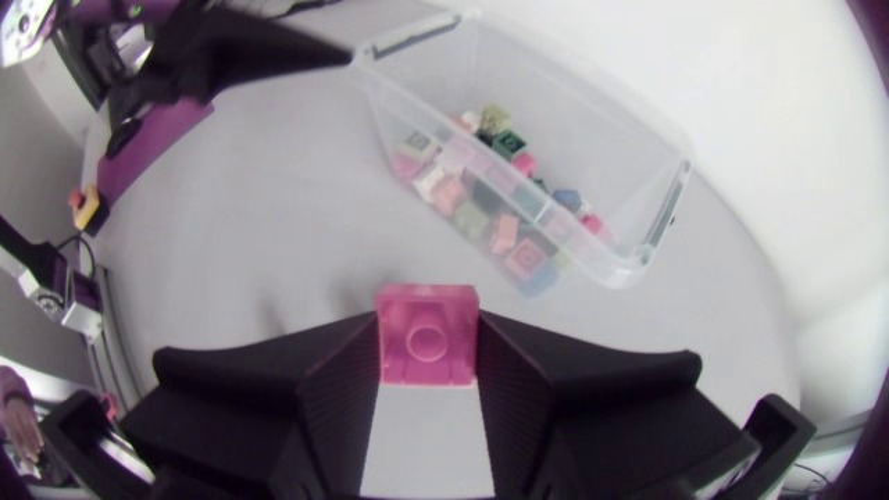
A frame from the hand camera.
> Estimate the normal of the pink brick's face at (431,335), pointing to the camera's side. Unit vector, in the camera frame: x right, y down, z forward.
(-0.01, 0.05, -1.00)
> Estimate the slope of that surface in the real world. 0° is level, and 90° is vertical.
27°.
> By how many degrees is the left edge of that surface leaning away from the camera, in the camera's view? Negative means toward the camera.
3
